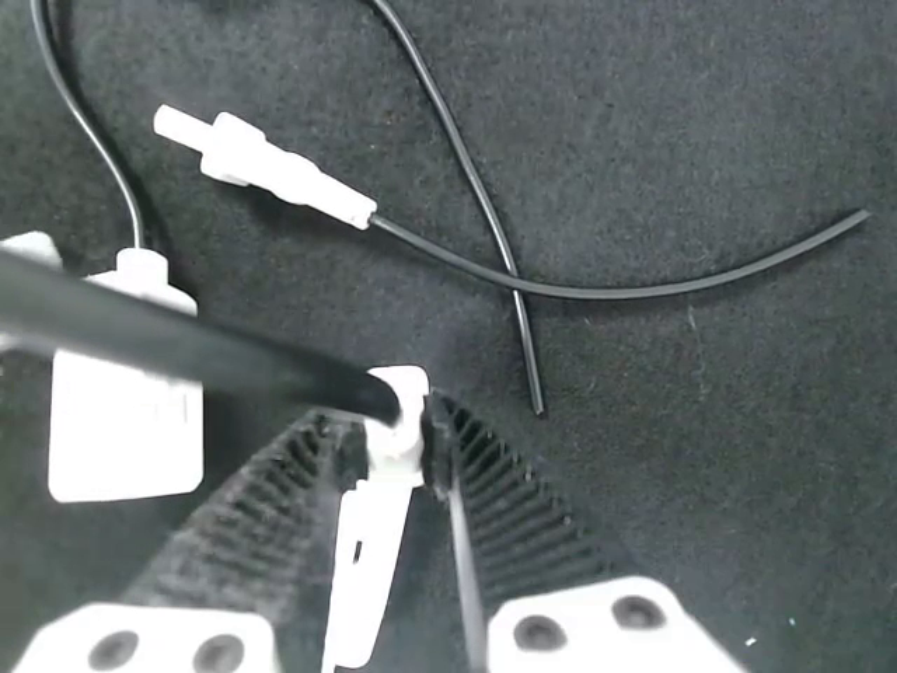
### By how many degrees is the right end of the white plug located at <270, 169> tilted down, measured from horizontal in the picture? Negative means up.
25

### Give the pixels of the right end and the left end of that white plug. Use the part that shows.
<373, 215> and <155, 116>

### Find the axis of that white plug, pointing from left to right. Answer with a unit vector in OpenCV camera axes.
[0.91, 0.39, 0.15]

